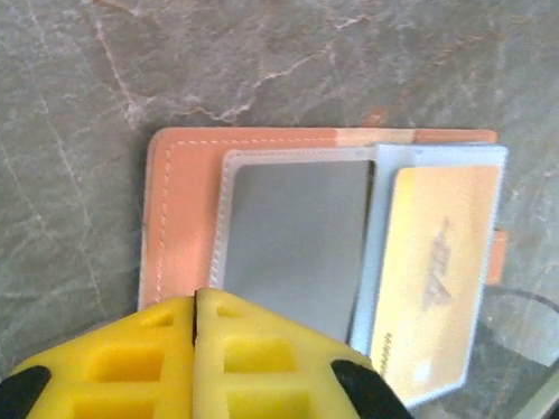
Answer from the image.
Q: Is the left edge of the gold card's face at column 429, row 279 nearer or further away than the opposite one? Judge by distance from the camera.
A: Nearer
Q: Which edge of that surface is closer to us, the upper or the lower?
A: The upper edge
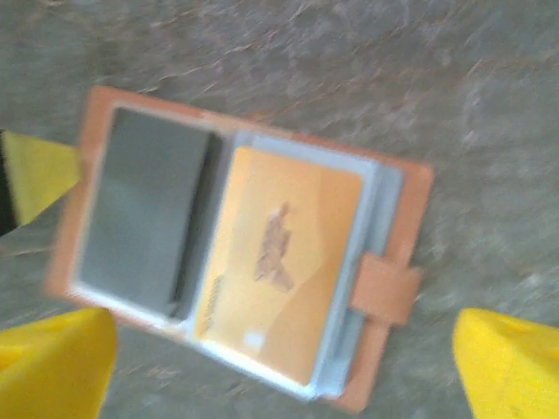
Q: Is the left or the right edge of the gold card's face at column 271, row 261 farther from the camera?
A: The left edge
